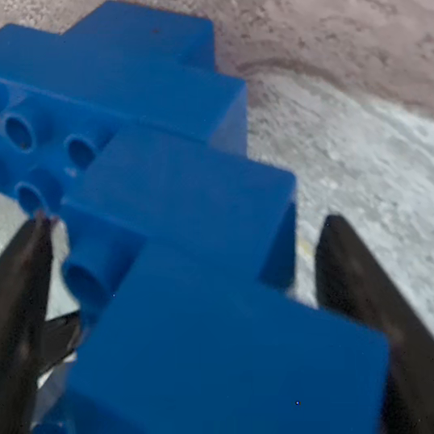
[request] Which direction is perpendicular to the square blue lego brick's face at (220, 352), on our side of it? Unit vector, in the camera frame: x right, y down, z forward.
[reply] x=0.01, y=-0.65, z=-0.76
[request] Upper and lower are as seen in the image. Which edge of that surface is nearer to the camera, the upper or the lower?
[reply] The lower edge
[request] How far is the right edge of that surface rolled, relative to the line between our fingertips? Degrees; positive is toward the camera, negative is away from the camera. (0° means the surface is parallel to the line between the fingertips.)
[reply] 2
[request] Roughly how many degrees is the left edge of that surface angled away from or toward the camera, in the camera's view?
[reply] Toward the camera by 1 degree
